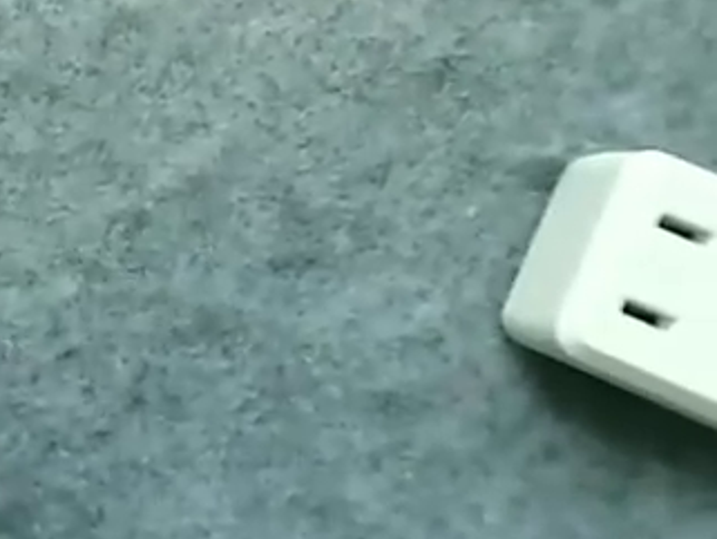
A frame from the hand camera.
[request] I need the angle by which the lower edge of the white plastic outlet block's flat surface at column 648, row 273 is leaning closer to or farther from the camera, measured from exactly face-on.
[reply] Farther by 1°
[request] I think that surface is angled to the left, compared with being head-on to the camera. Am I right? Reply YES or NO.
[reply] NO
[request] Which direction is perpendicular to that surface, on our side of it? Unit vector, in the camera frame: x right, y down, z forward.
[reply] [0.20, 0.02, -0.98]
